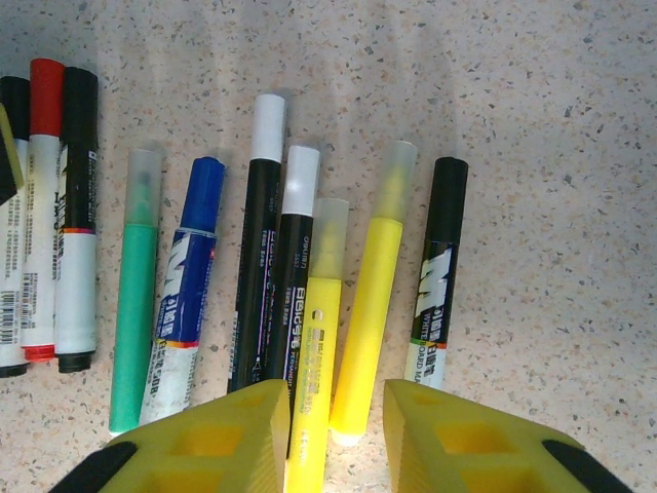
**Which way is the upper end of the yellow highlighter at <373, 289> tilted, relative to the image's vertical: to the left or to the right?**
Right.

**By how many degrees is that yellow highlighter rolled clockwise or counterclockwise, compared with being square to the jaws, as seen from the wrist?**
CW by 14°.

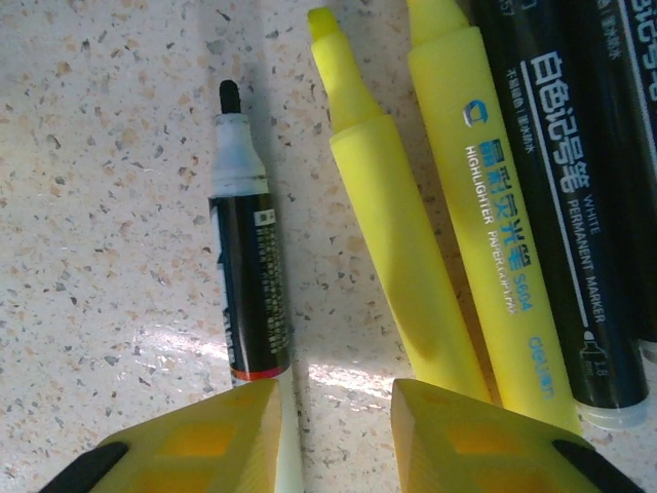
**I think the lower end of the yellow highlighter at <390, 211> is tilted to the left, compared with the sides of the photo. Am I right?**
No.

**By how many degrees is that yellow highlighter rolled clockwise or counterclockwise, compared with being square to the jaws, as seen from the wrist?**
CCW by 21°.

